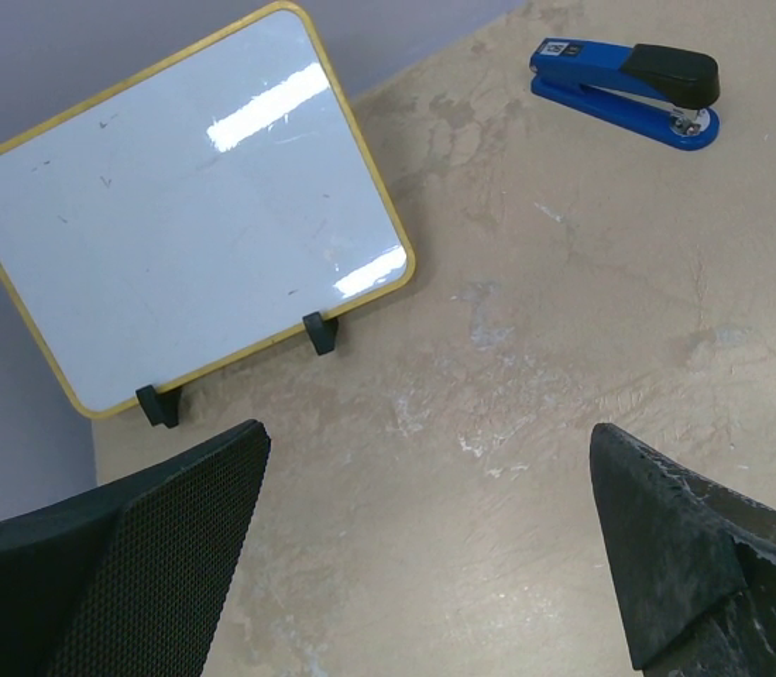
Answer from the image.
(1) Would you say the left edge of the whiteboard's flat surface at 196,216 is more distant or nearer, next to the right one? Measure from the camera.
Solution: more distant
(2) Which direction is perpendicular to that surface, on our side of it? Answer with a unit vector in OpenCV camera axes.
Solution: [-0.17, 0.16, -0.97]
